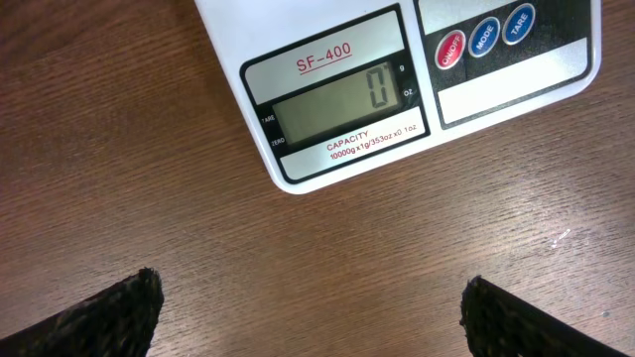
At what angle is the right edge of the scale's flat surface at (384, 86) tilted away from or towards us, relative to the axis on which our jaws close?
Away by 4°
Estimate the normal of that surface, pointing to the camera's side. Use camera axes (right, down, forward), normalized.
[0.06, 0.34, -0.94]
